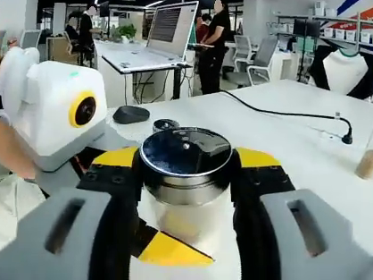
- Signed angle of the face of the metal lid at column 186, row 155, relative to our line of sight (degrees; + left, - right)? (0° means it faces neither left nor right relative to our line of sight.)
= 1
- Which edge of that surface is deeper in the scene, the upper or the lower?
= the upper edge
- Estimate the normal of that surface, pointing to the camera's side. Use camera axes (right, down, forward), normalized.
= [-0.01, -0.77, -0.64]
